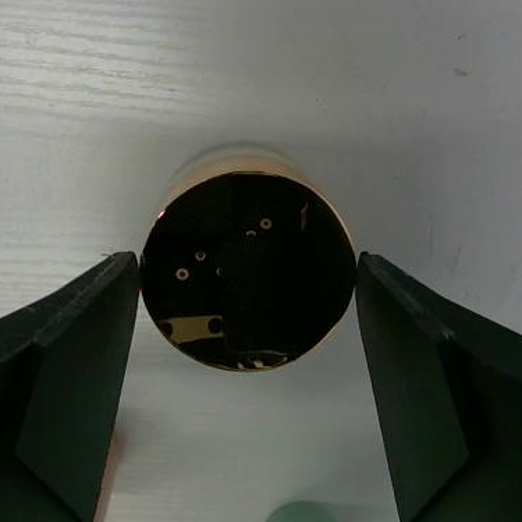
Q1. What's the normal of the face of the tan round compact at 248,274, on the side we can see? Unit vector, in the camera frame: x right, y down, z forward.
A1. x=0.03, y=0.27, z=-0.96

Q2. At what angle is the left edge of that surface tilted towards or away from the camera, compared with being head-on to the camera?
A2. Towards the camera by 1 degree

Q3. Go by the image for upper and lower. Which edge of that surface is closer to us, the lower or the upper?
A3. The upper edge

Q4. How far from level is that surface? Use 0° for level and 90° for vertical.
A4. 6 degrees

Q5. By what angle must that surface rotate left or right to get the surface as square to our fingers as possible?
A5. Turn it left by 2 degrees

